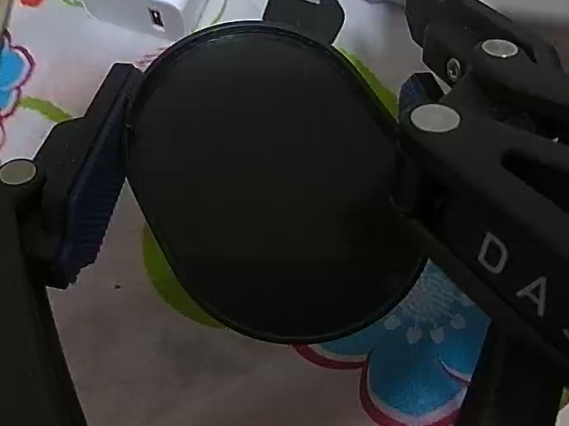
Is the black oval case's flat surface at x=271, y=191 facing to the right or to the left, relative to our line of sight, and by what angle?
0°
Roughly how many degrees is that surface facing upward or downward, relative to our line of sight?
9° up
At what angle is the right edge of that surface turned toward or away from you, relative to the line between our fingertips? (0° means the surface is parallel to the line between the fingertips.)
1° toward
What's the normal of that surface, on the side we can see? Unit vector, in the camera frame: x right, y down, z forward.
(0.02, -0.12, -0.99)
